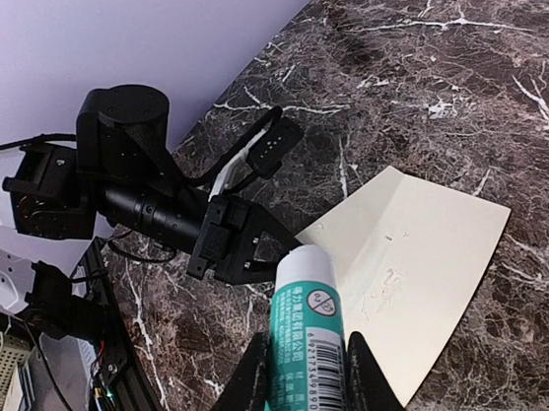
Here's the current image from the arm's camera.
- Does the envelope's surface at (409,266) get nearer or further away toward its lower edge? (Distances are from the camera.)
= nearer
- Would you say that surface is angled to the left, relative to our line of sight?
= yes
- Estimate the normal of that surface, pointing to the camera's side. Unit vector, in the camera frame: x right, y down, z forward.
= [-0.54, -0.46, -0.70]
